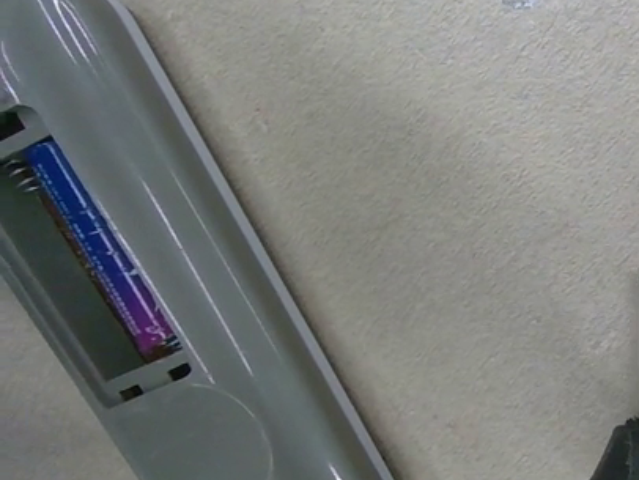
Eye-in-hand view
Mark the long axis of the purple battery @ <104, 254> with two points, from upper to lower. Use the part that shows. <33, 143> and <166, 354>
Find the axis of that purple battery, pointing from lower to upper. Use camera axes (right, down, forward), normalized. [-0.43, -0.90, 0.06]
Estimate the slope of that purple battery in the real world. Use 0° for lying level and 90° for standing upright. 0°
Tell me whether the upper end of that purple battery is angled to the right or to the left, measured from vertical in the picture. to the left
